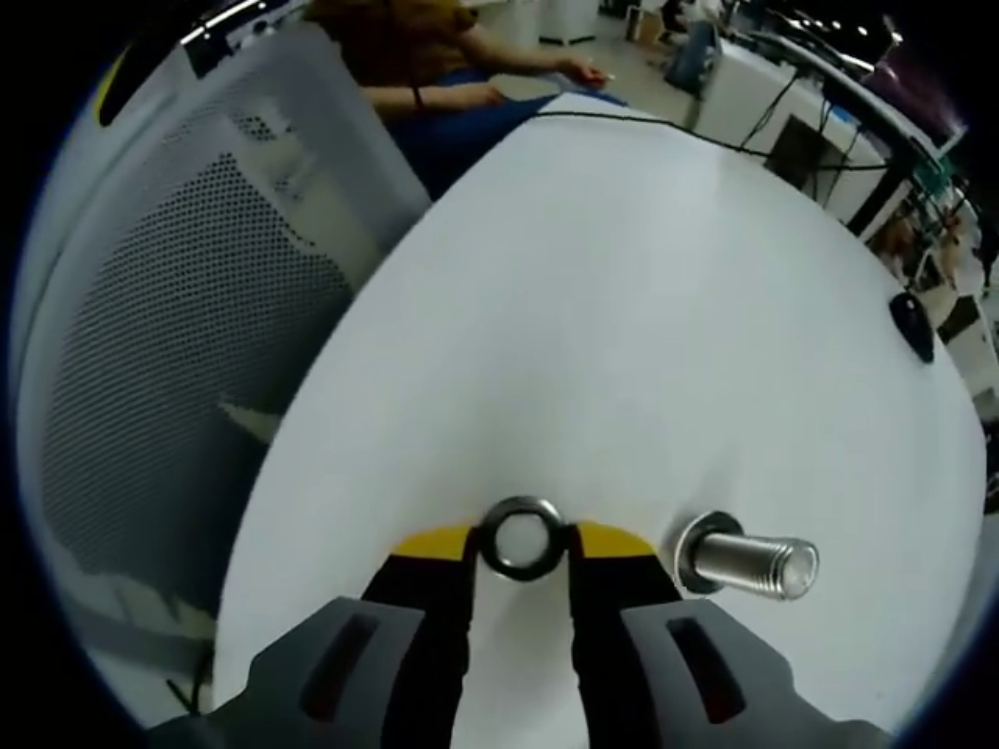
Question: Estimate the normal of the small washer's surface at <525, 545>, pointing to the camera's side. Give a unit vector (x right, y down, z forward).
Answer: [-0.08, -0.38, -0.92]

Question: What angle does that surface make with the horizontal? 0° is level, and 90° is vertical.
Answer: 1°.

